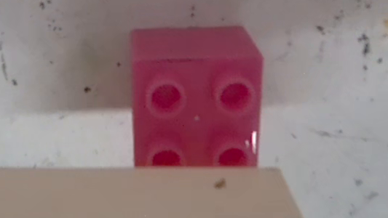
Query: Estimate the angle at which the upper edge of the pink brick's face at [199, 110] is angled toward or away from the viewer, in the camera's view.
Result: Toward by 22 degrees
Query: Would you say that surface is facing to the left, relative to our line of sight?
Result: No
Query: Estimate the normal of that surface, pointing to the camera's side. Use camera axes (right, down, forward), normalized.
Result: [0.12, 0.37, -0.92]
